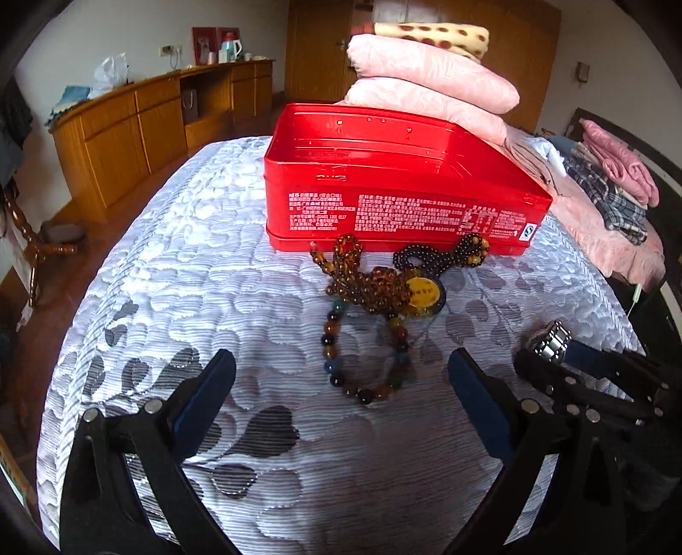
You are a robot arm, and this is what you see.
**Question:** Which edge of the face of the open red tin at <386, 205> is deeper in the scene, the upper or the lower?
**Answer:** The lower edge.

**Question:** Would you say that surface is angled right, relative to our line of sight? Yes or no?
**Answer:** Yes.

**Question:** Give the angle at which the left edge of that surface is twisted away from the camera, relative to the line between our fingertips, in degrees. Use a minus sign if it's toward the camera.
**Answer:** -6

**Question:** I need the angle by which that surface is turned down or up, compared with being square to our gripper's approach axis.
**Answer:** 32 degrees down.

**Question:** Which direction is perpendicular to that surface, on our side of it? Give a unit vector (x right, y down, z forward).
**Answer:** (0.11, 0.73, -0.68)

